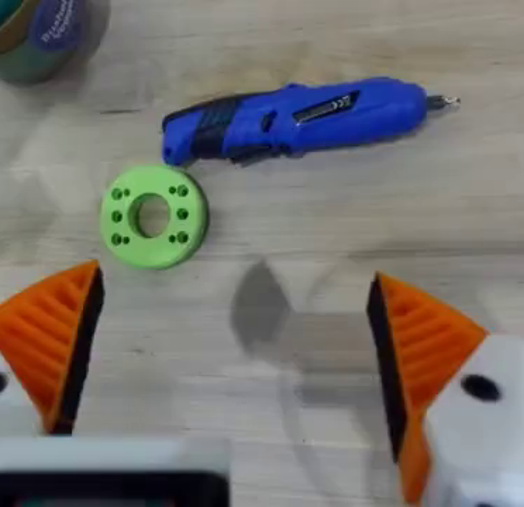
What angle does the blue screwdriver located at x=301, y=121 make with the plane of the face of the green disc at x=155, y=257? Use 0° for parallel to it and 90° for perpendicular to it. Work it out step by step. Ends: right x=458, y=98; left x=160, y=141
Axis, left to right (right, down, forward): [0.98, -0.08, -0.16]
Other normal: [-0.14, -0.06, -0.99]
Result: 2°
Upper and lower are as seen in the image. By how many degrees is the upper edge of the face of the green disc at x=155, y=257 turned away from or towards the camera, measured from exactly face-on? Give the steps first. Normal (right, down, forward): [-0.14, -0.06, -0.99]
Result: Away by 3°
